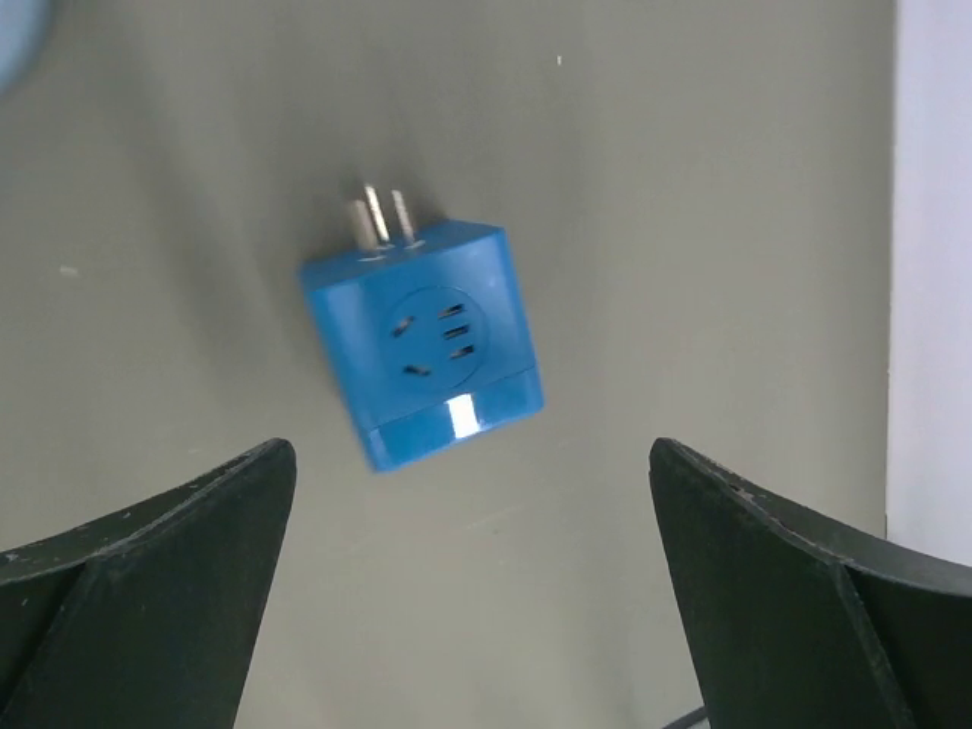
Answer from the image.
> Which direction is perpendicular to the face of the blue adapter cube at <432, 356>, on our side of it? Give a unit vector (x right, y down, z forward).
x=0.30, y=0.24, z=-0.92
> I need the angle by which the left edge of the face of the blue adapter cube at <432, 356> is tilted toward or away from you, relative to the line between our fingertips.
17 deg toward me
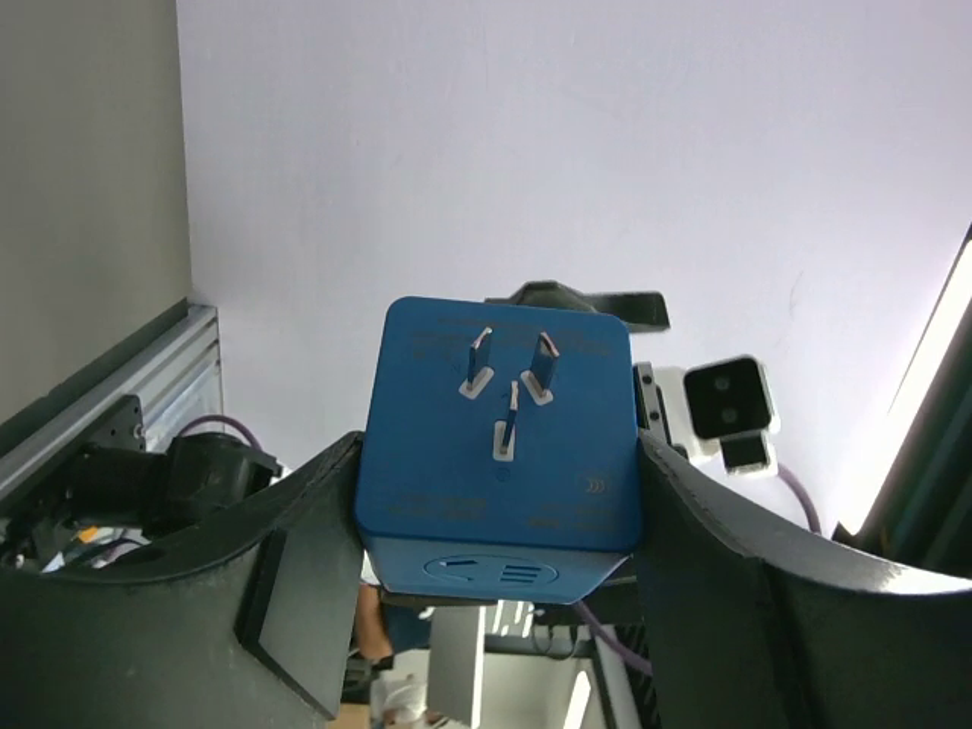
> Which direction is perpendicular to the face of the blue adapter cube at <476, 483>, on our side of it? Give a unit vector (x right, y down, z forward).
x=0.10, y=-0.51, z=-0.86
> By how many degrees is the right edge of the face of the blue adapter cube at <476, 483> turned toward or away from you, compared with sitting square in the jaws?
7 deg away from me
